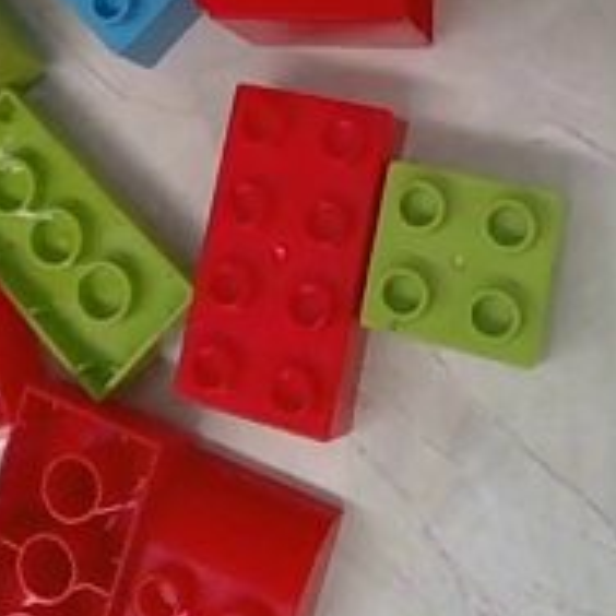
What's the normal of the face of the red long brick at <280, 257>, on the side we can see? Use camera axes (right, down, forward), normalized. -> (-0.24, 0.00, -0.97)
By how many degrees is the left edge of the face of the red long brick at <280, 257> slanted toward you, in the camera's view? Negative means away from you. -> -15
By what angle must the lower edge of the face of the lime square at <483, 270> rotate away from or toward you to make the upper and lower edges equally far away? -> Turn it away from me by 1 degree.
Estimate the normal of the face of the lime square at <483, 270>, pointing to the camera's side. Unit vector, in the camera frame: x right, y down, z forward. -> (-0.25, 0.00, -0.97)
